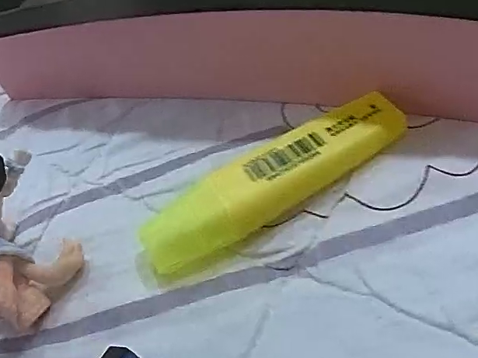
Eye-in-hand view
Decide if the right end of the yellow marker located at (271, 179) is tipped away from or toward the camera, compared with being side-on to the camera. Away.
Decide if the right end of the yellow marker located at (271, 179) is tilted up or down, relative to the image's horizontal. Up.
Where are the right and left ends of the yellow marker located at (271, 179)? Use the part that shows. (398, 105) and (146, 256)
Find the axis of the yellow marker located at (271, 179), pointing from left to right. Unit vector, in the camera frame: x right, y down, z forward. [0.84, -0.50, 0.18]
